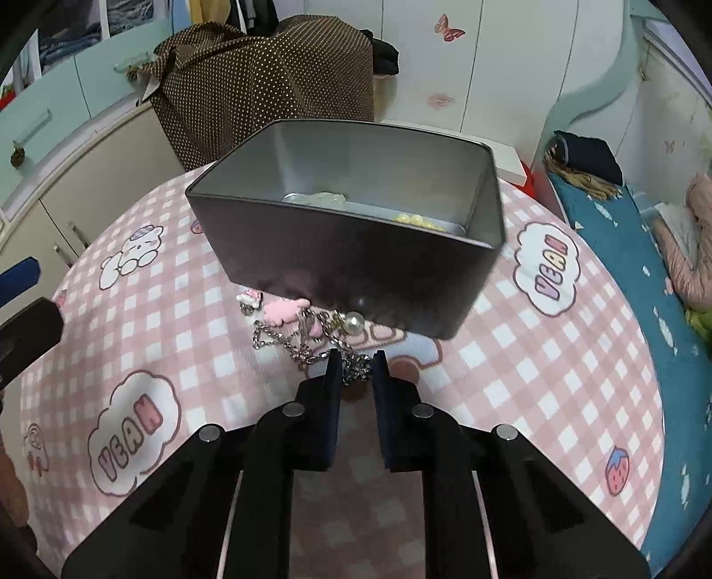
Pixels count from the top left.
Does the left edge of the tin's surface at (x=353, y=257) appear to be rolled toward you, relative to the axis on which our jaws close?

No.

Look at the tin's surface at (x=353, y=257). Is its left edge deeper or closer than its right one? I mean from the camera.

Deeper.

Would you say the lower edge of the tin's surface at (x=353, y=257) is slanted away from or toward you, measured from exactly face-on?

Away.

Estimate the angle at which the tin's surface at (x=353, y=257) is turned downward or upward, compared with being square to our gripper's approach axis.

39° down.

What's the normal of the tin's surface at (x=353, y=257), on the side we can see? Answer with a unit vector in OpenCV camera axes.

[-0.31, 0.77, -0.56]

